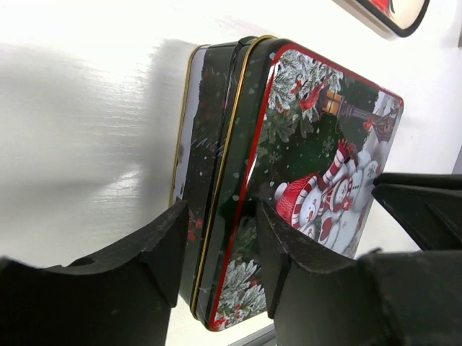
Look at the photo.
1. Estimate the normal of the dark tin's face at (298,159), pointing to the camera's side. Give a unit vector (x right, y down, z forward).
x=0.61, y=0.31, z=-0.73
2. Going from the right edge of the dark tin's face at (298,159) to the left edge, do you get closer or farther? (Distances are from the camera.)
closer
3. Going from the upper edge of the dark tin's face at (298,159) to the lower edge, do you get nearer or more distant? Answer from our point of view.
more distant
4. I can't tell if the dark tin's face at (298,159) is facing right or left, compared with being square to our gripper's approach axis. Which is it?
right
